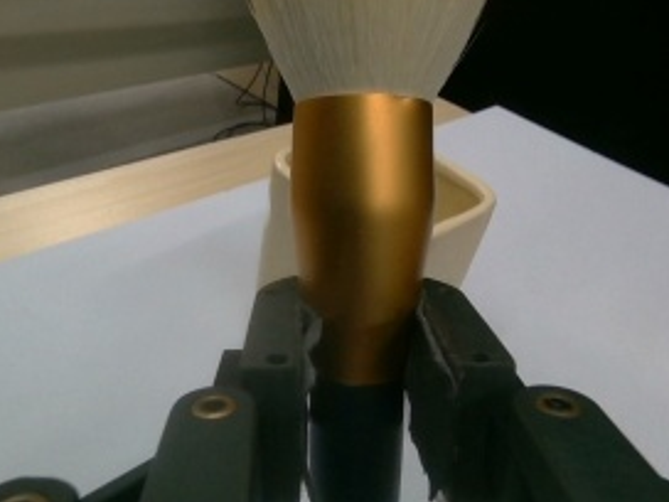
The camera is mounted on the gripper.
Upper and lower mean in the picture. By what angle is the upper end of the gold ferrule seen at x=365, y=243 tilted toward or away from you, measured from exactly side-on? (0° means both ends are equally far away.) 1° toward
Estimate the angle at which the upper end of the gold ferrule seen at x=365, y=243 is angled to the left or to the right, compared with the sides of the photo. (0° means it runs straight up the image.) 0°
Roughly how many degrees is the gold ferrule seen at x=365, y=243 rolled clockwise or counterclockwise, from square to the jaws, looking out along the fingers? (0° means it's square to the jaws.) 0°
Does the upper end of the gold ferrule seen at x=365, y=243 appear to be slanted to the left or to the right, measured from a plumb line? left
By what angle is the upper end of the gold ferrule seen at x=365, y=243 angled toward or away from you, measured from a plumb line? 33° away
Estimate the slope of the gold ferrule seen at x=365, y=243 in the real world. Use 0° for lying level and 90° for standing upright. 53°
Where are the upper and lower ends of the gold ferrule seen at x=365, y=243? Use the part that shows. x=366, y=95 and x=364, y=385
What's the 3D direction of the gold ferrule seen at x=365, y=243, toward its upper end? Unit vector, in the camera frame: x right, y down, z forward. x=0.00, y=-1.00, z=-0.04
